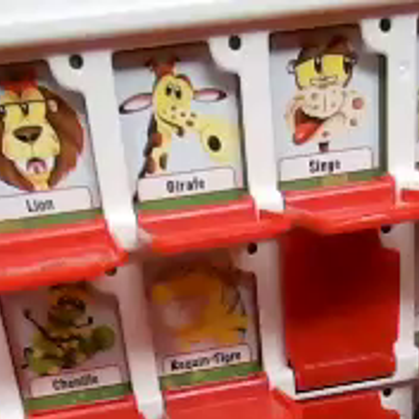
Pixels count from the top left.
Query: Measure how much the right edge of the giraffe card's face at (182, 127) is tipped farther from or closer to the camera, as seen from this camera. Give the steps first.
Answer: Normal (right, down, forward): (0.20, 0.12, -0.97)
Result: Farther from the camera by 10°
